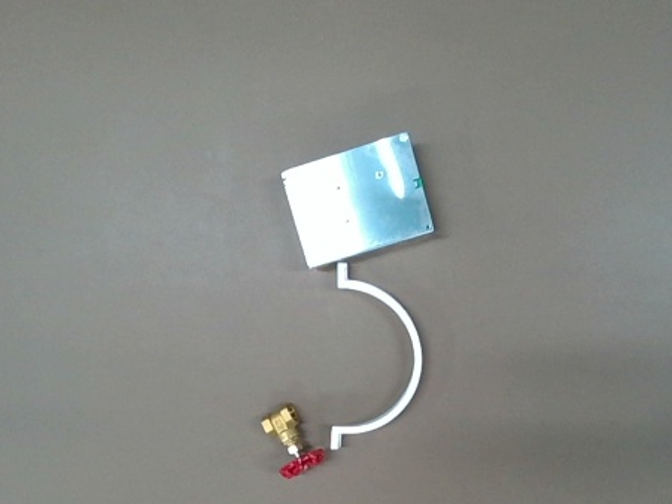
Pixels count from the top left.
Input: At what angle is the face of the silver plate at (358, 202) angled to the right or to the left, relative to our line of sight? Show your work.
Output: Normal (right, down, forward): x=-0.10, y=-0.02, z=-0.99
Result: left by 4 degrees
